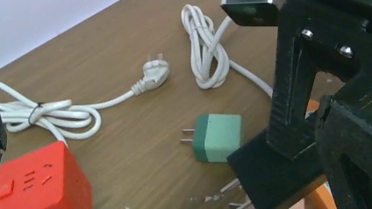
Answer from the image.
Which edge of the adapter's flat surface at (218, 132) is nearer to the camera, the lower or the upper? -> lower
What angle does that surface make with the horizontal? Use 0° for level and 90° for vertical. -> 3°
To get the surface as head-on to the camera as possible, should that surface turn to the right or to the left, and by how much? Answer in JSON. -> {"turn": "right", "degrees": 11}
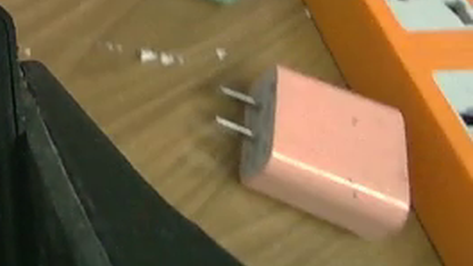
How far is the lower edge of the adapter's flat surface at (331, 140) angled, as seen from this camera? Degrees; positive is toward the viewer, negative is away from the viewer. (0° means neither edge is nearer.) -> 25
